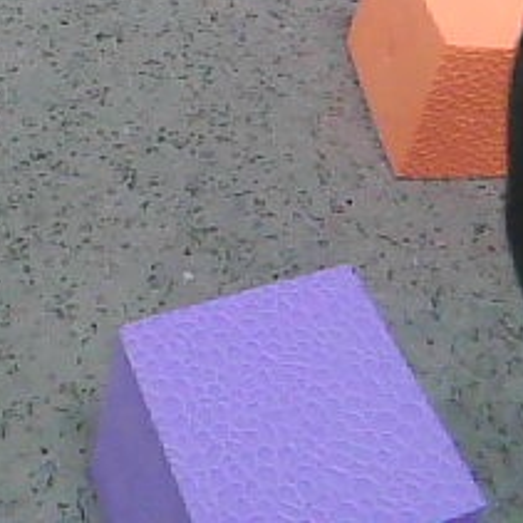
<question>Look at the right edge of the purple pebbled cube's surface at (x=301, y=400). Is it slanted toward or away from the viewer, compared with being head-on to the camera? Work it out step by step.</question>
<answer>Normal (right, down, forward): [0.19, -0.59, -0.78]
Result: away</answer>
